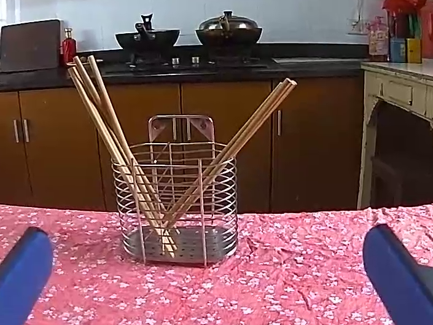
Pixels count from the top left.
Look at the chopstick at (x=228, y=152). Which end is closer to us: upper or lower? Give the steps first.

Ends: upper (x=292, y=79); lower (x=163, y=225)
Axis, lower to upper (right, down, forward): x=0.61, y=-0.69, z=-0.39
Result: The upper end.

